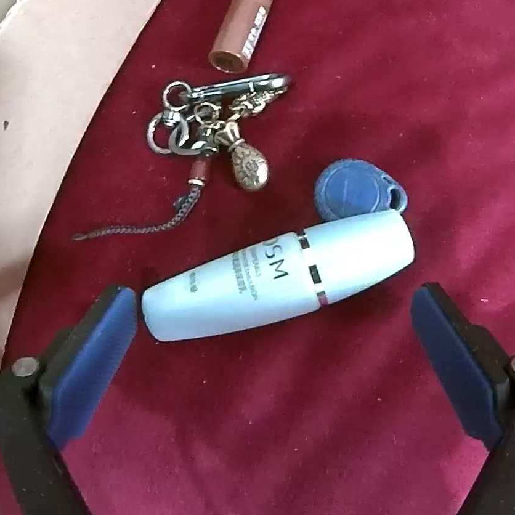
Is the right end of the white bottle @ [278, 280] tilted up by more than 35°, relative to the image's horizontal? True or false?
false
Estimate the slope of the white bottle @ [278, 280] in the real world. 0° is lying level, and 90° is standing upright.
2°
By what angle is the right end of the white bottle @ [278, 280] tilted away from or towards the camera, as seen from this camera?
5° towards
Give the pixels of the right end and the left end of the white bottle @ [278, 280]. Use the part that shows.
[409, 234] and [144, 318]
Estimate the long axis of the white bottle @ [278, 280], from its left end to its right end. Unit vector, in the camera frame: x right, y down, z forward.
x=0.95, y=-0.31, z=-0.11
